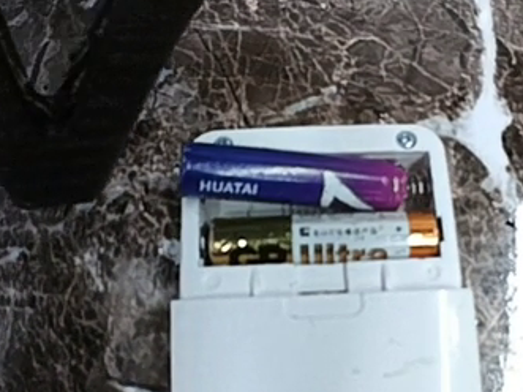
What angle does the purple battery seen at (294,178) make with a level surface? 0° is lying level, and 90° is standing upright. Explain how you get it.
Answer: Ends: left (181,170); right (407,188)
Axis, right to left (right, down, forward): (-0.99, -0.08, 0.12)
Up: (-0.08, -0.36, -0.93)
Result: 0 deg.
